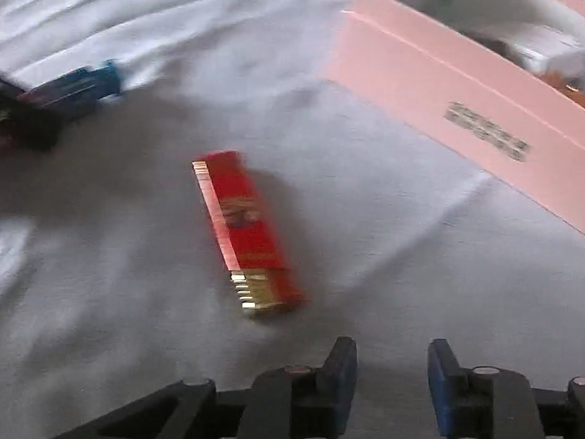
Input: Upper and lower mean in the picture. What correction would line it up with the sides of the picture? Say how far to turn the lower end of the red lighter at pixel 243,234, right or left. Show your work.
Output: Ends: lower 277,314; upper 211,152
Result: Turn it left by 22°.
